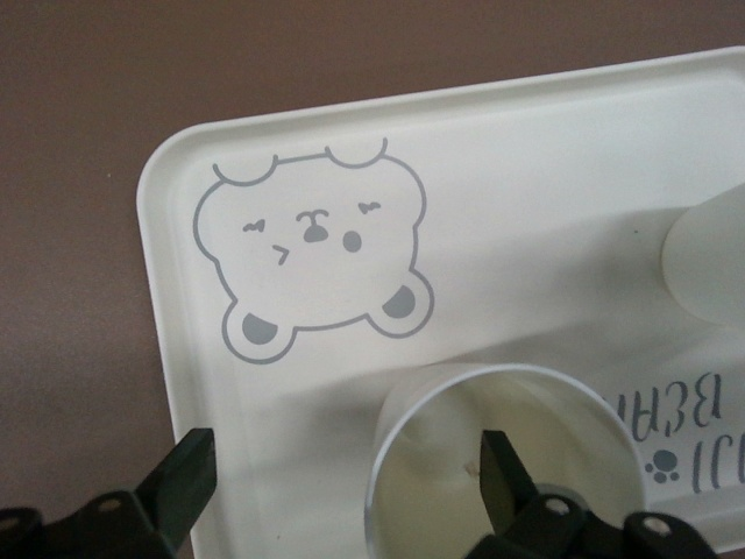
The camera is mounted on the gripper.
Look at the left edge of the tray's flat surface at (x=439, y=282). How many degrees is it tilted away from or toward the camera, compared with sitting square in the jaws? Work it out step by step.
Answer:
Normal (right, down, forward): (0.06, -0.07, -1.00)
Line between the fingertips: (1.00, -0.02, -0.01)
Result: toward by 4 deg
